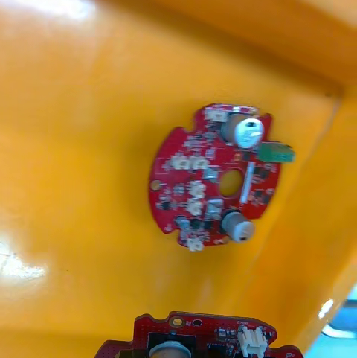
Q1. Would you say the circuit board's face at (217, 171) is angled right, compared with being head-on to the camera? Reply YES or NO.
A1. YES

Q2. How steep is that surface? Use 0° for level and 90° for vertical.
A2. 9°

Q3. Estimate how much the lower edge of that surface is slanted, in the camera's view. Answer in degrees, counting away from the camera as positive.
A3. 25

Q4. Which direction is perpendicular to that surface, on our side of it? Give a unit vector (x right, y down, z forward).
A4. x=0.34, y=0.39, z=-0.86

